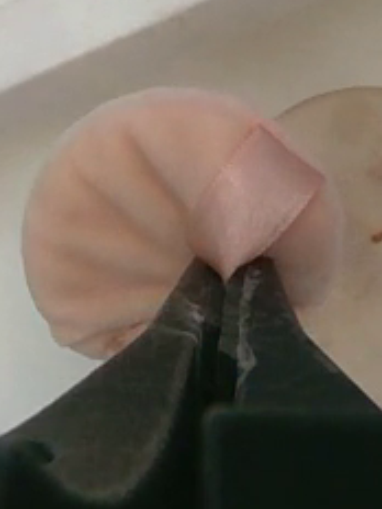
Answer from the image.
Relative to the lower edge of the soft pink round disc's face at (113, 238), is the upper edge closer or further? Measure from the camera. Closer
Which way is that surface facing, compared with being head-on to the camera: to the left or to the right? Left
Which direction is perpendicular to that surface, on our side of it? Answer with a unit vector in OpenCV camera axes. (-0.26, 0.35, -0.90)
